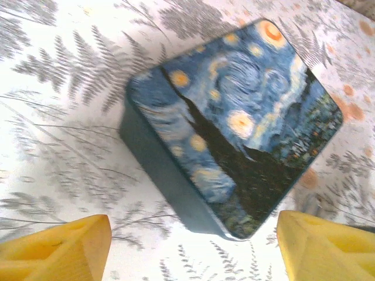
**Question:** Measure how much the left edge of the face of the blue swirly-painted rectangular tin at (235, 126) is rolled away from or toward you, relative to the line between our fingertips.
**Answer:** Toward me by 22 deg

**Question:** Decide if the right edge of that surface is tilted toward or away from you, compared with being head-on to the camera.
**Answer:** Away from me

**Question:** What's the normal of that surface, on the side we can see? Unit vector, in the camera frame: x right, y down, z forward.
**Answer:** [0.36, -0.31, -0.88]

